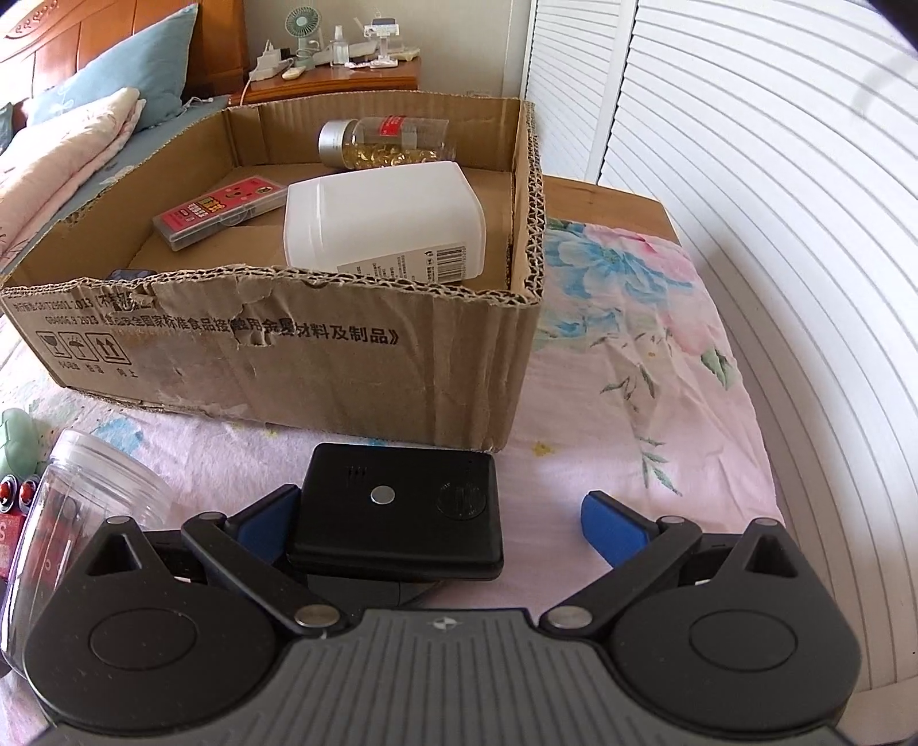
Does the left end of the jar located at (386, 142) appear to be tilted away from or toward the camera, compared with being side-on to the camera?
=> away
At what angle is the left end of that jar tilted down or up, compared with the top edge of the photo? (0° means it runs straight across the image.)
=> down by 3 degrees
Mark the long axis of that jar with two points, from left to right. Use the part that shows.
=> (318, 148) and (454, 140)
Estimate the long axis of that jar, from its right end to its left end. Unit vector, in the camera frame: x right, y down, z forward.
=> [-0.98, -0.11, 0.14]
